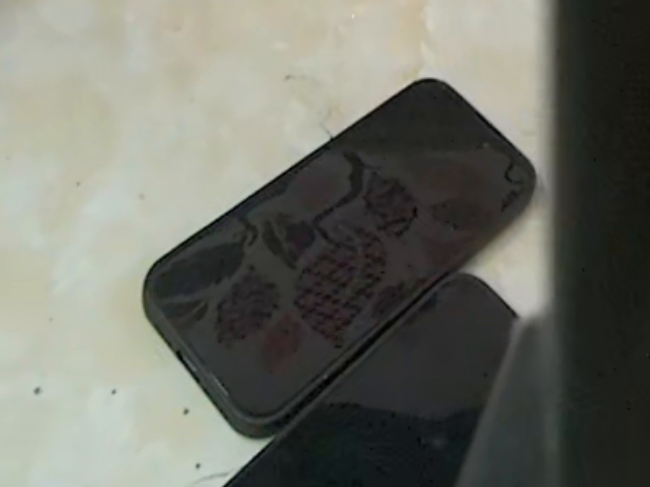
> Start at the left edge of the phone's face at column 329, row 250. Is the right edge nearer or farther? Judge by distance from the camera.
Farther
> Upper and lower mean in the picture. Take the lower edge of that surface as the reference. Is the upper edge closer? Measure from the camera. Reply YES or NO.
NO
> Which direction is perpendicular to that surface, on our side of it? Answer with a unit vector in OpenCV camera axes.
x=0.12, y=-0.57, z=-0.81
